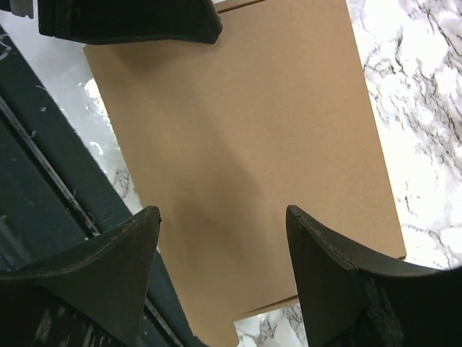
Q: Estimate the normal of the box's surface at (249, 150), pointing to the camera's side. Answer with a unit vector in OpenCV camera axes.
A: (0.09, 0.12, -0.99)
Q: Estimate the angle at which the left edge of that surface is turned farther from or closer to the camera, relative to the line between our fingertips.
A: Closer by 5 degrees
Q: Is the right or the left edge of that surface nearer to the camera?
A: Left
